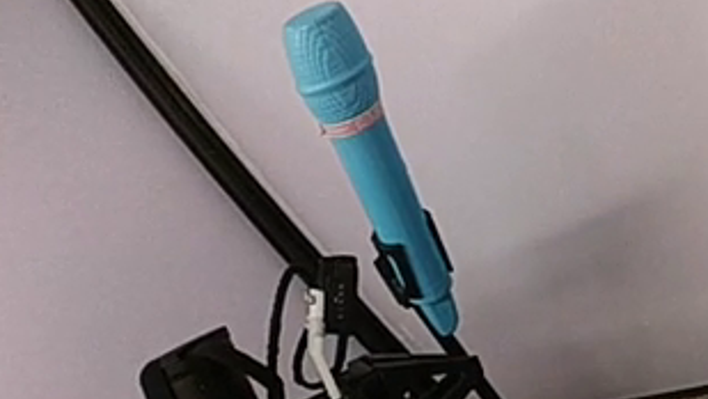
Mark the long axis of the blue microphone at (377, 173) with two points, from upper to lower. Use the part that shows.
(312, 7) and (447, 337)

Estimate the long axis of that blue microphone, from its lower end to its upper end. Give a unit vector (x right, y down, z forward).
[-0.37, -0.80, -0.46]

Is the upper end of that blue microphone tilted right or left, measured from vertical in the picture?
left

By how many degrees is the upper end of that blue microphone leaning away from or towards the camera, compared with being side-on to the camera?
towards by 28 degrees

